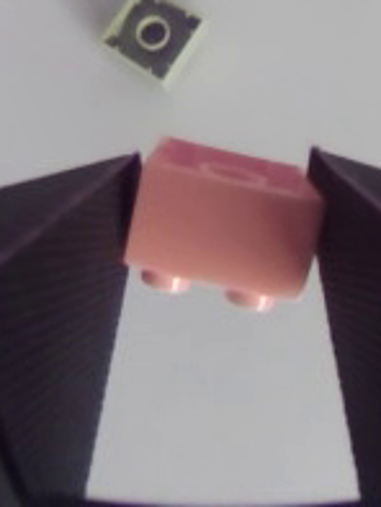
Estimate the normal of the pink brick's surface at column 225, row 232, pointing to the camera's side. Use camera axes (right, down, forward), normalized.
[-0.09, 0.34, -0.93]

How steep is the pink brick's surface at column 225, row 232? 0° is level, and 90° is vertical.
15 degrees

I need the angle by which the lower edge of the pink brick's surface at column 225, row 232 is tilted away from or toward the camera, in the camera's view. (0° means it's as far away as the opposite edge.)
away from the camera by 18 degrees

